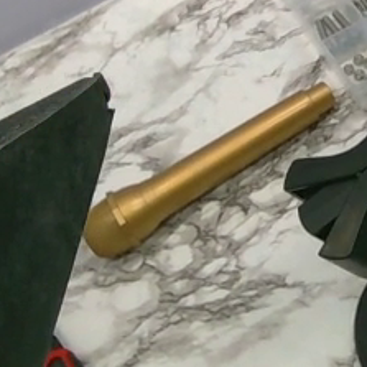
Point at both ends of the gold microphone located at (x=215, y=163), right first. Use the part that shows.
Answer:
(x=330, y=89) and (x=87, y=244)
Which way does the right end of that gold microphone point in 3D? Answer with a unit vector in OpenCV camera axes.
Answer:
(0.85, -0.52, 0.02)
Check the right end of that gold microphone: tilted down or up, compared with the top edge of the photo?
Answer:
Up
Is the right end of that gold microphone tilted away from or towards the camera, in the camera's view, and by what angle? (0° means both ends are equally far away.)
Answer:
5° away
